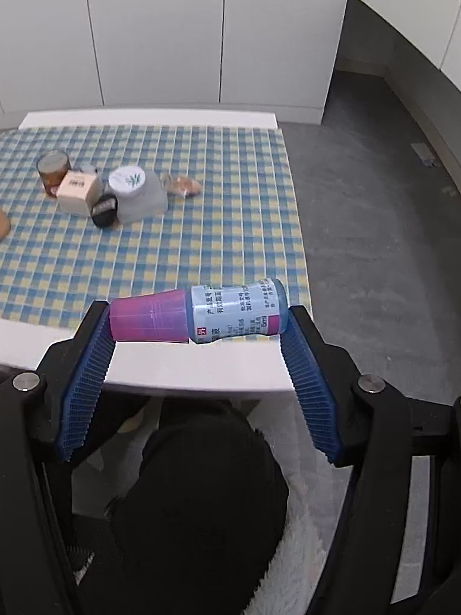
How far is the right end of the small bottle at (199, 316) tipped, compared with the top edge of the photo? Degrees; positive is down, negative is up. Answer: -5
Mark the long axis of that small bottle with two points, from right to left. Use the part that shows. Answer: (288, 306) and (110, 322)
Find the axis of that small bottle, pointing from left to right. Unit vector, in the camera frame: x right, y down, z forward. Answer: x=0.99, y=-0.11, z=0.07
